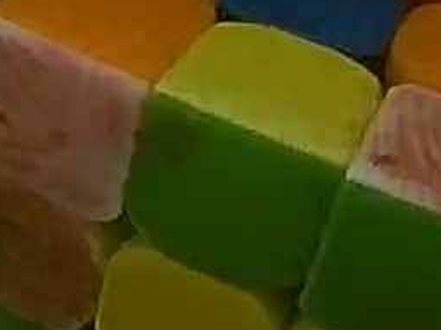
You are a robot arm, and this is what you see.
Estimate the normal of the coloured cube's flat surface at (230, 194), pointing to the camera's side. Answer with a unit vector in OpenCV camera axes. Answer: (-0.39, 0.49, -0.77)
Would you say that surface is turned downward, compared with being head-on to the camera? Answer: Yes.
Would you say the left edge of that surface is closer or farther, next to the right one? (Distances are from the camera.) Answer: Farther.
